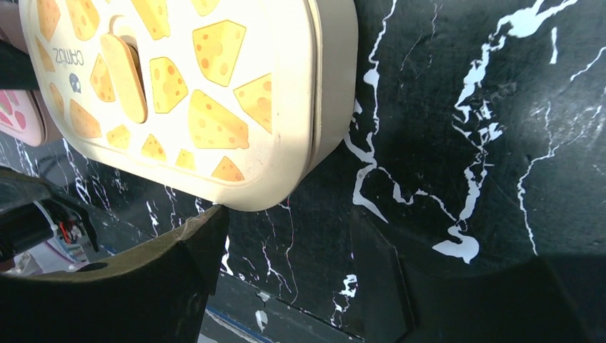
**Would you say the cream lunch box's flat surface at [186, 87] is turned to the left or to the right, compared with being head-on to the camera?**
Left

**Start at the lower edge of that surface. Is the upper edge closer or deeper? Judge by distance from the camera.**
Closer

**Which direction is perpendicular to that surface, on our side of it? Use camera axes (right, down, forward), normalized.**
(-0.48, 0.33, -0.81)

